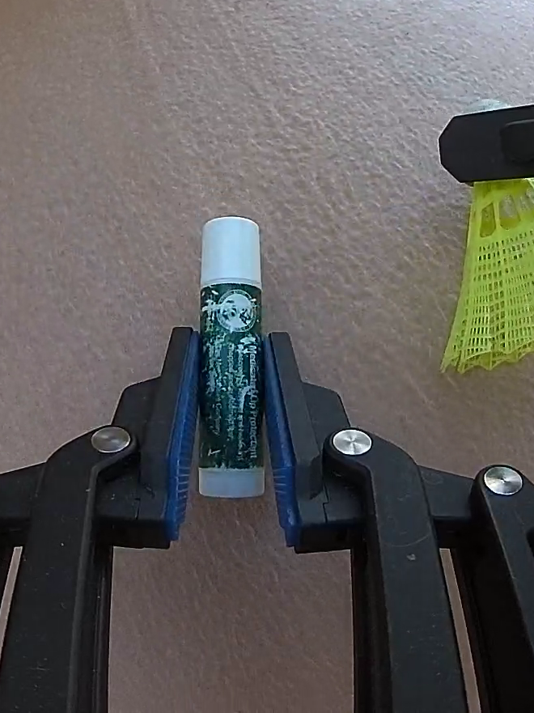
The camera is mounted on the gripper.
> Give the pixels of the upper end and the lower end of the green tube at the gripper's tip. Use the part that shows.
(231, 217) and (230, 497)
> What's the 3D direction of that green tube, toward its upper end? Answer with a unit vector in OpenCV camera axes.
(-0.02, -0.98, 0.22)
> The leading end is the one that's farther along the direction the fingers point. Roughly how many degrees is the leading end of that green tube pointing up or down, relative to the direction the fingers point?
45° up
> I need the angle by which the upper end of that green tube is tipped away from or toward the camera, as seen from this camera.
14° away from the camera
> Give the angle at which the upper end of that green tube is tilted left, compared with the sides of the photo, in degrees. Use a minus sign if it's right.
0
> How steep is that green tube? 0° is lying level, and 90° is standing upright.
3°
